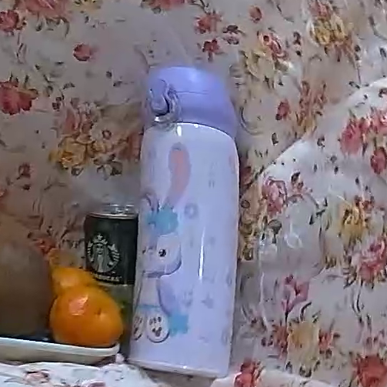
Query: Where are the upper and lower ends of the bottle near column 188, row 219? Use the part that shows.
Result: column 187, row 66 and column 176, row 372
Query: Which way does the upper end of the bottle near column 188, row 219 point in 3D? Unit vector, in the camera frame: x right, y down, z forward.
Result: [0.06, -0.96, 0.26]
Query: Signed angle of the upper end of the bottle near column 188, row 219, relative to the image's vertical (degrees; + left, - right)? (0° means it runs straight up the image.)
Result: -2
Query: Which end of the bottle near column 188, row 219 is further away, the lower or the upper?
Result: upper
